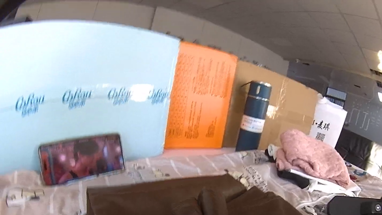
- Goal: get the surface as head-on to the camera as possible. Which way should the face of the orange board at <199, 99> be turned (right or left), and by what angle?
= turn it 25 degrees left
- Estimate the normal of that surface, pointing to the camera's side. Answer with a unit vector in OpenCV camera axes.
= [0.38, 0.11, -0.92]
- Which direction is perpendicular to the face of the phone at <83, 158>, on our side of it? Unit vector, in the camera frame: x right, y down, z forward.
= [0.66, -0.34, -0.67]
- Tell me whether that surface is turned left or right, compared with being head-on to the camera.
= right
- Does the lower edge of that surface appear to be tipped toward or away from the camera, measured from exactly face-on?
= toward
